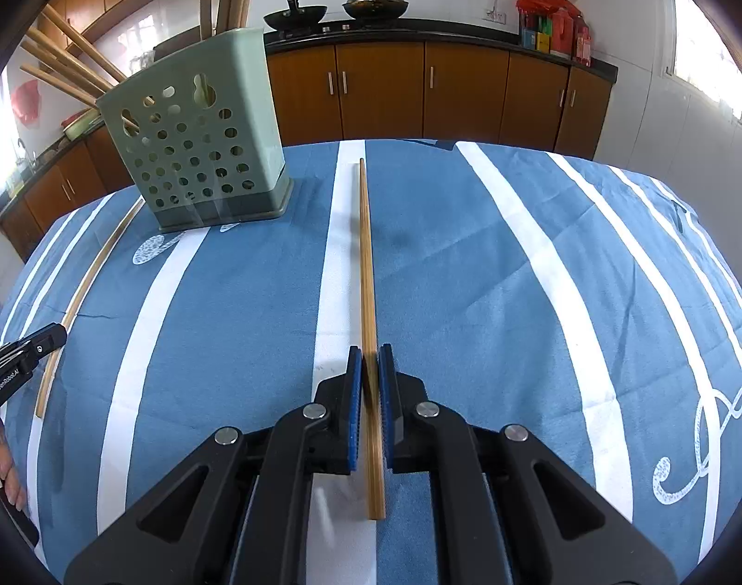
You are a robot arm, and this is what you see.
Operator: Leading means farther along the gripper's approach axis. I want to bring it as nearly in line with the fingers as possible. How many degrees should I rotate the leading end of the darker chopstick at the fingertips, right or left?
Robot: turn it 2° right
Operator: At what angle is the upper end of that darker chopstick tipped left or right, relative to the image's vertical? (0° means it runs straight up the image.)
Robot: 2° left
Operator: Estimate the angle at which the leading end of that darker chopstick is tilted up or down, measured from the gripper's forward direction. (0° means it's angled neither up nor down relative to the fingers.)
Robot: 34° up
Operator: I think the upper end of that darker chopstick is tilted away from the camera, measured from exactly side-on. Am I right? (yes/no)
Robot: yes
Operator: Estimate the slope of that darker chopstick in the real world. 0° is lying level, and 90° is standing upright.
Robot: 1°
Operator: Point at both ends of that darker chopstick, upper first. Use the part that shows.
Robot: (363, 158) and (376, 519)
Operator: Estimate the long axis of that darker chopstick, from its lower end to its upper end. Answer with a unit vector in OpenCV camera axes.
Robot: [-0.03, -0.77, 0.63]
